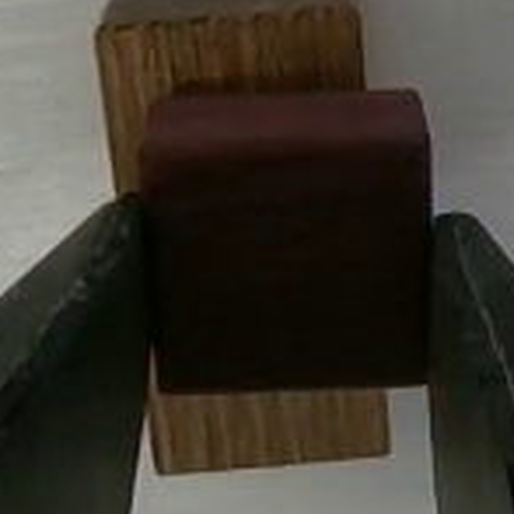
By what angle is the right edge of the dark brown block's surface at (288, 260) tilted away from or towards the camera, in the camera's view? 3 degrees towards
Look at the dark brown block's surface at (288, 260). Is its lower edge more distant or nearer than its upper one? more distant
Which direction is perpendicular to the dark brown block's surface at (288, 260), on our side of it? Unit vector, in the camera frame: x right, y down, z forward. x=-0.06, y=0.43, z=-0.90
